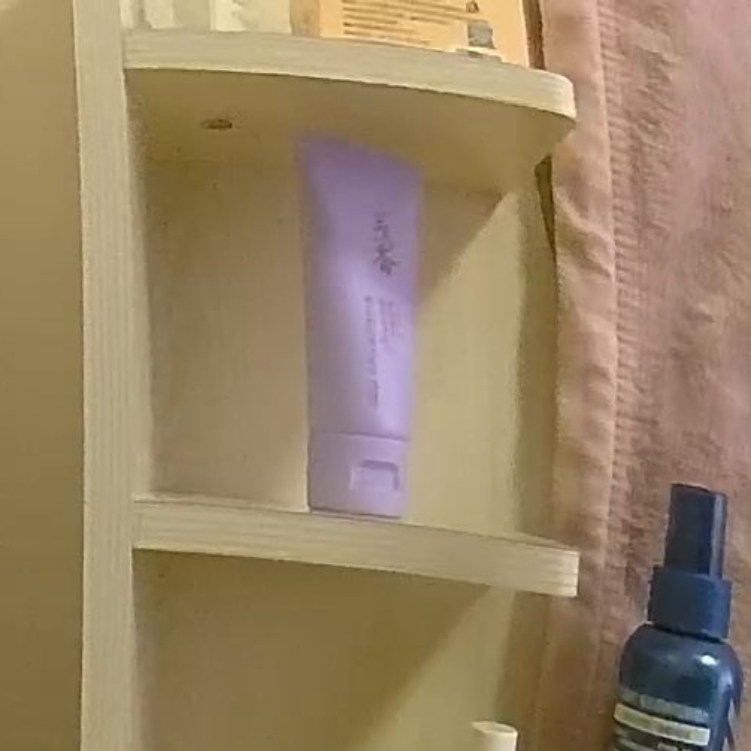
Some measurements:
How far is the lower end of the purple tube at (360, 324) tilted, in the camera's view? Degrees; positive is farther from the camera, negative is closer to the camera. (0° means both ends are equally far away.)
-12
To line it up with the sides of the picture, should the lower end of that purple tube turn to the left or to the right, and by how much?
0 deg.
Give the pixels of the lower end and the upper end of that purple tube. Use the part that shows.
(355, 513) and (356, 137)
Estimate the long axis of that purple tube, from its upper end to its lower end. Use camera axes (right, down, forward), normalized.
(-0.06, 0.98, -0.16)
